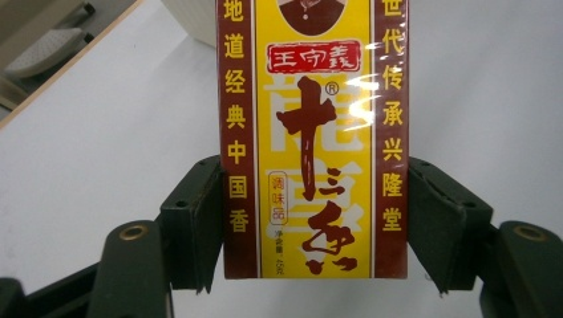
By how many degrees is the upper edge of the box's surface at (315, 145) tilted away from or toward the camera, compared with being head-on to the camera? Toward the camera by 2°
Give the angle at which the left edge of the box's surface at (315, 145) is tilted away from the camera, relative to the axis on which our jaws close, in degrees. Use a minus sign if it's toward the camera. 2
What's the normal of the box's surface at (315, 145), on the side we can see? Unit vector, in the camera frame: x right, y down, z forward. [-0.04, 0.08, -1.00]
